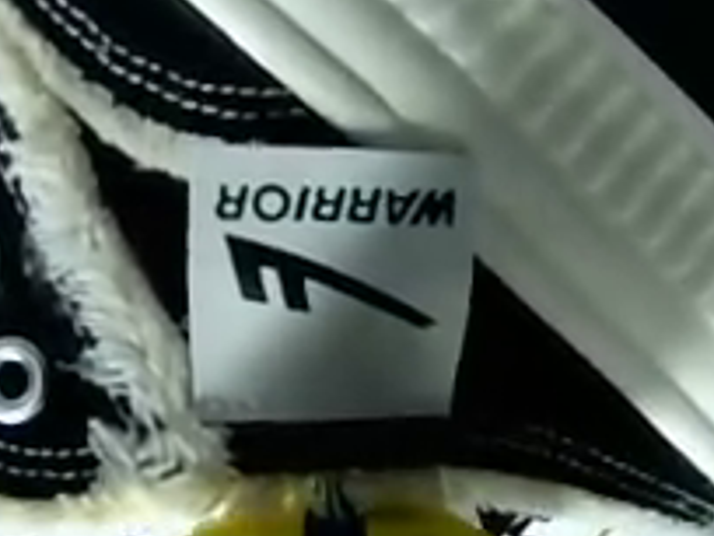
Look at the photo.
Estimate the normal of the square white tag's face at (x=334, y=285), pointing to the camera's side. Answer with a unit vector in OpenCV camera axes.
(0.04, 0.25, -0.97)
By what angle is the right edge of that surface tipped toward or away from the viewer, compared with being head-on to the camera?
1° away from the viewer
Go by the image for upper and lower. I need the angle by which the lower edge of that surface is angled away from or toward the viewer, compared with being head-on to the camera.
16° away from the viewer
